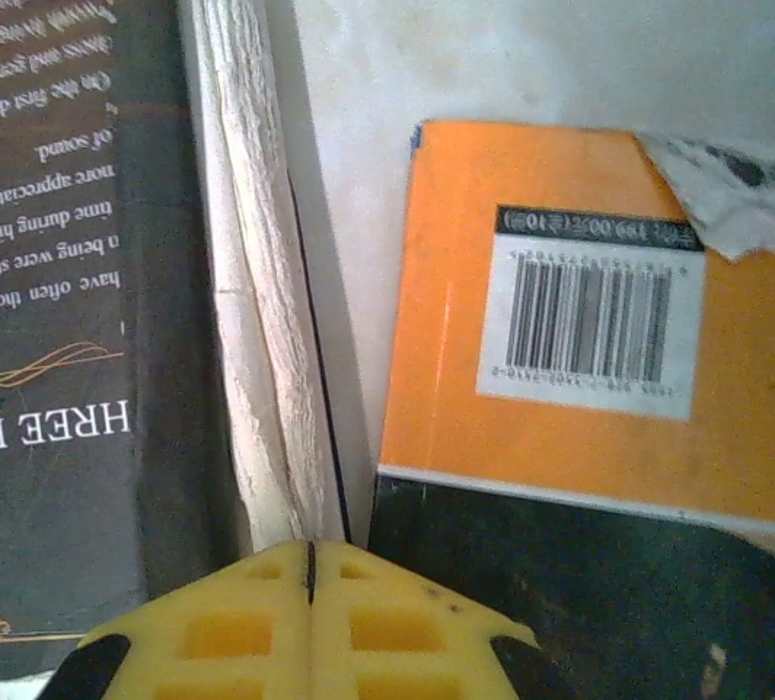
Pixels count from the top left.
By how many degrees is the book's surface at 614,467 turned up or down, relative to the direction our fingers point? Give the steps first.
Normal (right, down, forward): (-0.01, -0.07, -1.00)
Fingers: (-0.13, -0.43, 0.90)
Result: 29 degrees up

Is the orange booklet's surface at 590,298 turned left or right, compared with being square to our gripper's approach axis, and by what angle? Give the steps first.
Normal (right, down, forward): (-0.01, -0.07, -1.00)
Fingers: (-0.13, -0.43, 0.90)
Result: 10 degrees left

